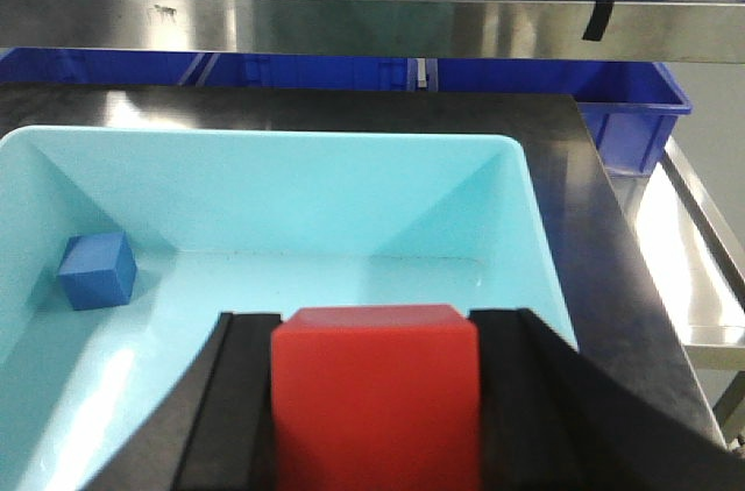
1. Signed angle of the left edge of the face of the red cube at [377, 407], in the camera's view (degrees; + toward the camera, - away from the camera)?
5
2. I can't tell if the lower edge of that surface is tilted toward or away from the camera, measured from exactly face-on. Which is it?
Away from the camera.
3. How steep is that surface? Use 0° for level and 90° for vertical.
59 degrees.
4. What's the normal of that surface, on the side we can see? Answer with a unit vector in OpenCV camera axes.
[0.07, 0.21, -0.98]
